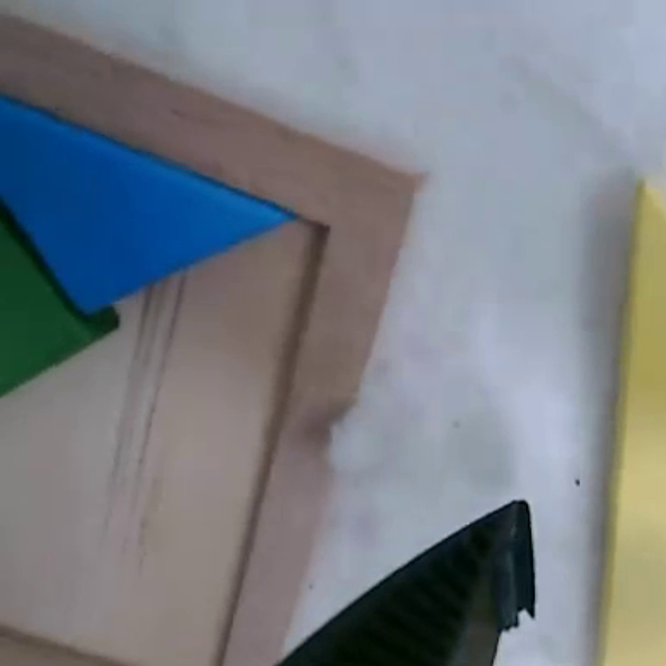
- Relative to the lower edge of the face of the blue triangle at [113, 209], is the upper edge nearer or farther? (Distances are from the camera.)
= Nearer
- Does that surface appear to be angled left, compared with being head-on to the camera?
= Yes
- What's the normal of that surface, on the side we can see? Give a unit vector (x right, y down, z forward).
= (-0.28, 0.35, -0.89)
